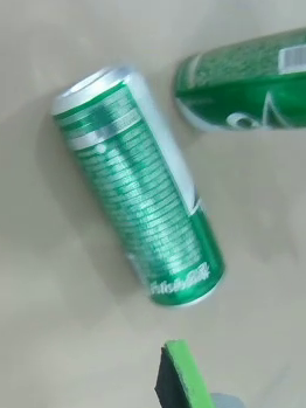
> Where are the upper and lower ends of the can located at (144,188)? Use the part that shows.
(86,78) and (195,302)
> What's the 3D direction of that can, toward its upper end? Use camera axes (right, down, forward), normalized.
[-0.40, -0.83, -0.39]
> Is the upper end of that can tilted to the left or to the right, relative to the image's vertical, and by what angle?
26 deg left
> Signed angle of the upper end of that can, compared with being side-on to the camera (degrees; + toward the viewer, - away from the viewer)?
22
